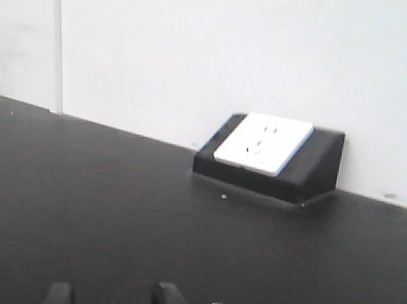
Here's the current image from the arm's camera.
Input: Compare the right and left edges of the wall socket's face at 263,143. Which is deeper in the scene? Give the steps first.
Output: Normal (right, down, forward): x=-0.24, y=-0.73, z=-0.64
Result: Left
